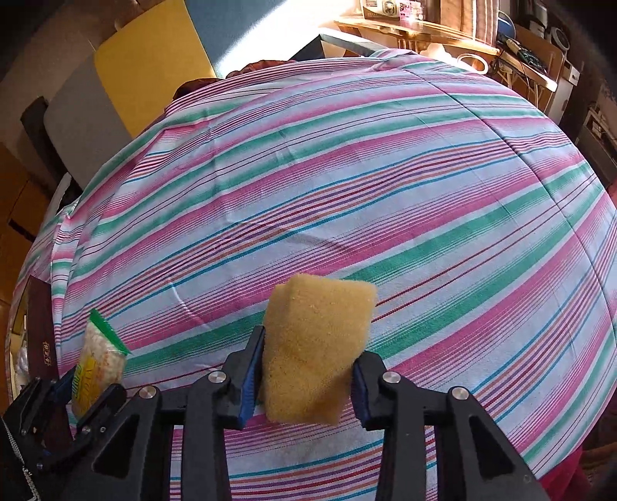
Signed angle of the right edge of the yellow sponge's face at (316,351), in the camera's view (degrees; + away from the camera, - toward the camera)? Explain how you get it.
Normal (right, down, forward): [-0.04, -0.13, -0.99]
Result: 0

